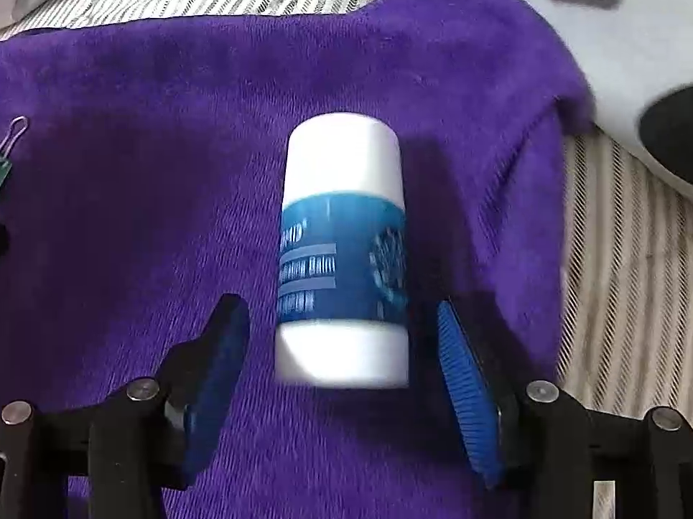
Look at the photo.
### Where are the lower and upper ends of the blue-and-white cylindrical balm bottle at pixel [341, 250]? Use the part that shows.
[340, 387] and [342, 113]

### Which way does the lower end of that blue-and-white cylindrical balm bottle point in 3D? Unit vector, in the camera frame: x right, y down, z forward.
(0.00, 0.95, -0.31)

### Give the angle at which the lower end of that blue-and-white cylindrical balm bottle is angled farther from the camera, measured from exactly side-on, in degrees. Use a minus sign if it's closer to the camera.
-21

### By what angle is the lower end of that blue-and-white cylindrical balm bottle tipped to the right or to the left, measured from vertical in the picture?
0°

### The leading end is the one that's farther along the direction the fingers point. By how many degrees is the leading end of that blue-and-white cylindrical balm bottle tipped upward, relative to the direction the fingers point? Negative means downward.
49

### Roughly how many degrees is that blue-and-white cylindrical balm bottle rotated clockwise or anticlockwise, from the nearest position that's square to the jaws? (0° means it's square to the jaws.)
0°

